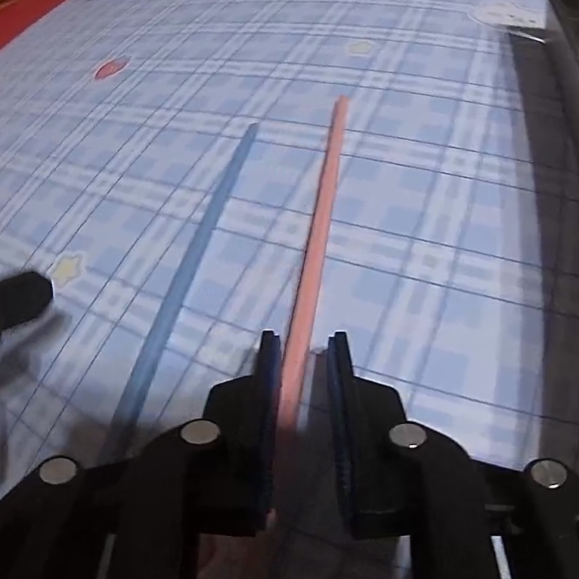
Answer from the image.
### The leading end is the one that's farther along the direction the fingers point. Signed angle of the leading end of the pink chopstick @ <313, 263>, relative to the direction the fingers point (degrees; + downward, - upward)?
-36

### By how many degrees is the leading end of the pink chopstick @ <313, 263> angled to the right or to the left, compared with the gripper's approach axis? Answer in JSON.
{"direction": "right", "degrees": 11}

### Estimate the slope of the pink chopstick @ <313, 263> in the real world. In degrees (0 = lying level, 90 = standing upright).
1 degree

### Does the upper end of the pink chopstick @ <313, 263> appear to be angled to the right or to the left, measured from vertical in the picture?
right

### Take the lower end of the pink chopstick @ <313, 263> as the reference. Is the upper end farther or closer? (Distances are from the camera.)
farther

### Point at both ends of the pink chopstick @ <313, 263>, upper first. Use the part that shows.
<342, 95> and <282, 430>

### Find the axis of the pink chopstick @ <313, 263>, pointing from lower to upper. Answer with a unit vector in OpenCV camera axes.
[0.18, -0.84, 0.51]

